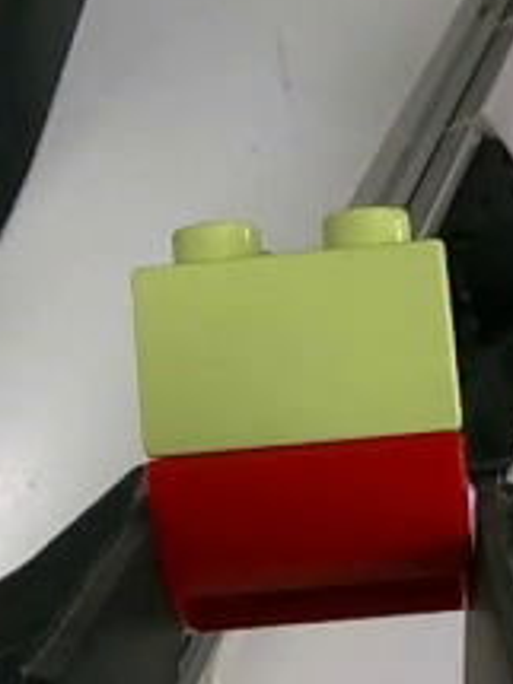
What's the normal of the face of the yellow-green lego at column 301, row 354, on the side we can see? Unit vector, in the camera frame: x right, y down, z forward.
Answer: [-0.14, -0.06, -0.99]
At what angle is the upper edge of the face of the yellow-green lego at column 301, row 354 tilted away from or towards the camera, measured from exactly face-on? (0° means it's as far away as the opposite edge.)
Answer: 3° away from the camera
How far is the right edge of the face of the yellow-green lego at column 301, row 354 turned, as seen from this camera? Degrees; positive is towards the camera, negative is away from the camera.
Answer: 6
